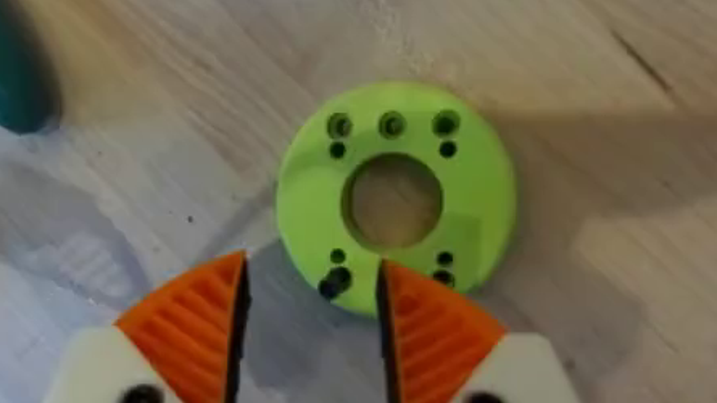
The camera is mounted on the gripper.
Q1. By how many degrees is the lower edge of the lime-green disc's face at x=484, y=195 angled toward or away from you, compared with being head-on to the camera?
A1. 3° away

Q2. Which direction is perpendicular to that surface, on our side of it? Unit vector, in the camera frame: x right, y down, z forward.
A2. x=-0.10, y=0.05, z=-0.99

